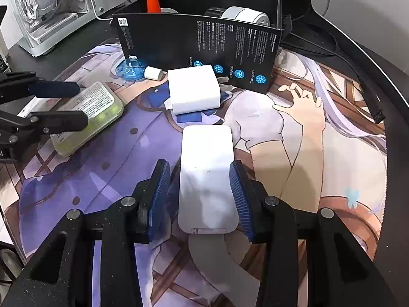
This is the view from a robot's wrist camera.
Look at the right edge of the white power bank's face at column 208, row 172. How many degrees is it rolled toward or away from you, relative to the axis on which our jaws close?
toward by 3 degrees
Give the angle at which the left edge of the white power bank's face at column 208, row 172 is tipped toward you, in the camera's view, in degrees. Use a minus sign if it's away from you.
-1
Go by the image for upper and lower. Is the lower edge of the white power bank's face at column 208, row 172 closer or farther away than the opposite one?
closer
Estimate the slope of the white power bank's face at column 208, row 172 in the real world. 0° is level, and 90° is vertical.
1 degree
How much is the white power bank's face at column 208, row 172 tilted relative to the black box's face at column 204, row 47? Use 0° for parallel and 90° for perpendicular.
89 degrees
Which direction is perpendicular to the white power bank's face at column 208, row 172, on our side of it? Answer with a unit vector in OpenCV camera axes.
x=-0.03, y=-0.45, z=-0.89
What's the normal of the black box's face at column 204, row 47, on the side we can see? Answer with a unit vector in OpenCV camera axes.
x=-0.34, y=0.83, z=-0.43
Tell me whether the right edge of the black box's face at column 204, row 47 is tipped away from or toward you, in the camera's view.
toward
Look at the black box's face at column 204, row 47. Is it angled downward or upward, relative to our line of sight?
down
